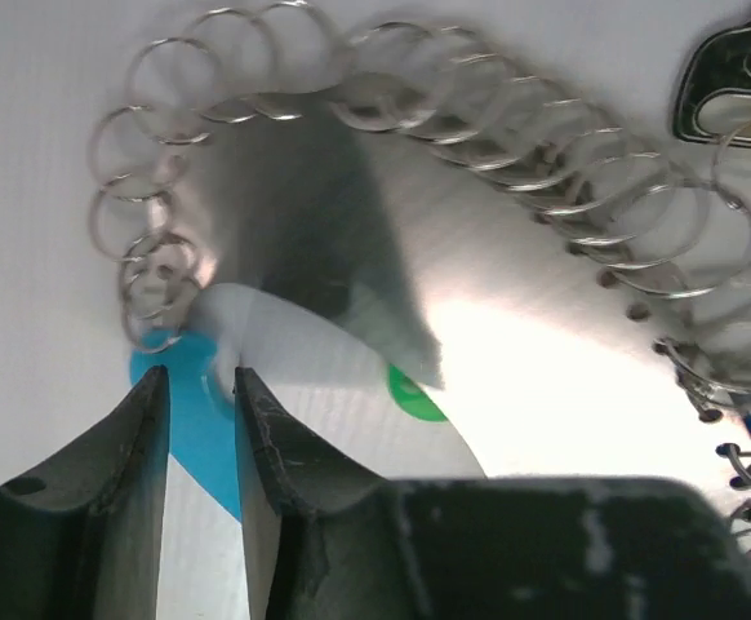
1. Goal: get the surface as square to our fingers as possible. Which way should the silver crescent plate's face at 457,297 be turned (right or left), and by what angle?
turn it right by 18°
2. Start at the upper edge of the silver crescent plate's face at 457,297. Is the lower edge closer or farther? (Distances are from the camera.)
farther
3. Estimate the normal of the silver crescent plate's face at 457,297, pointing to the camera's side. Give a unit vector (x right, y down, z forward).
x=-0.02, y=0.42, z=-0.91
